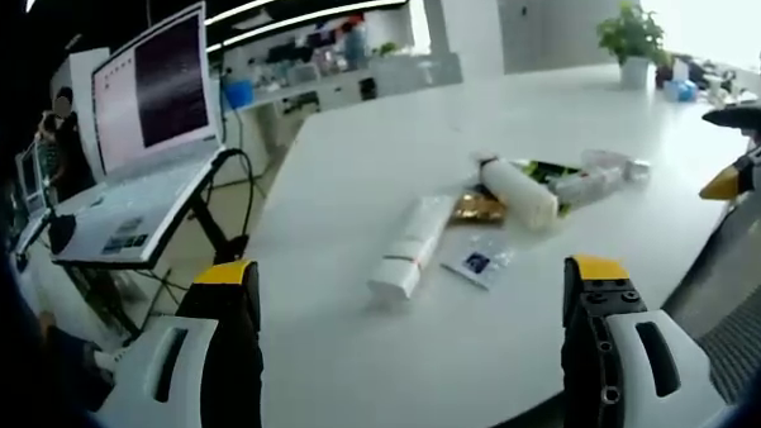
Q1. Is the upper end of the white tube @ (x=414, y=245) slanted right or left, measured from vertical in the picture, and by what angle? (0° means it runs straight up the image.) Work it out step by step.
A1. Ends: upper (x=442, y=190); lower (x=384, y=299)
Result: right by 28°

